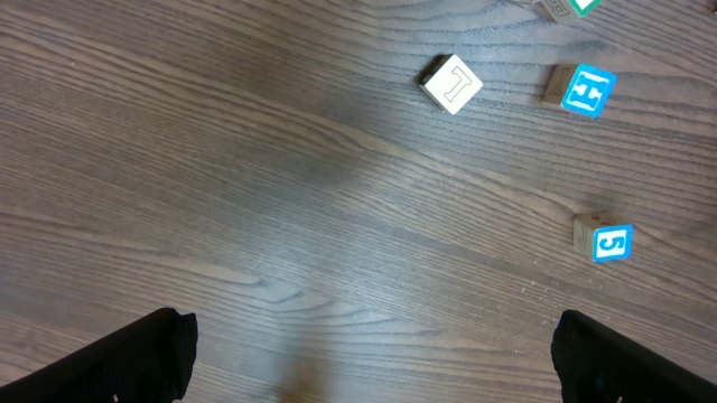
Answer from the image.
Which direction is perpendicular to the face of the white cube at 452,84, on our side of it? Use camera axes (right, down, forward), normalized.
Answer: (-0.03, 0.33, -0.94)
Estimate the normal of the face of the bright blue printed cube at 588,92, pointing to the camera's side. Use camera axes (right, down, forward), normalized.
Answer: (-0.03, 0.34, -0.94)
